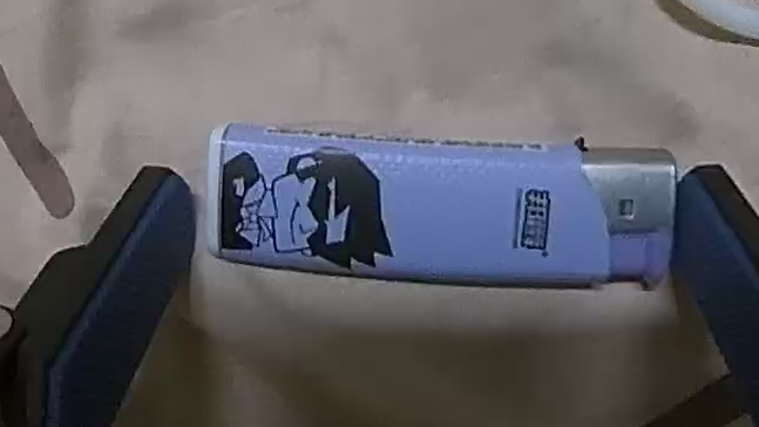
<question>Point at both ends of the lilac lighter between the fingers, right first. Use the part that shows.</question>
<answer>(679, 221) and (203, 195)</answer>
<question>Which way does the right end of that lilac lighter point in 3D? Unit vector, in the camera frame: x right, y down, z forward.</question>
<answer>[1.00, 0.07, -0.03]</answer>
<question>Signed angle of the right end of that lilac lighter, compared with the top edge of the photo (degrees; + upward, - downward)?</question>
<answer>-3</answer>
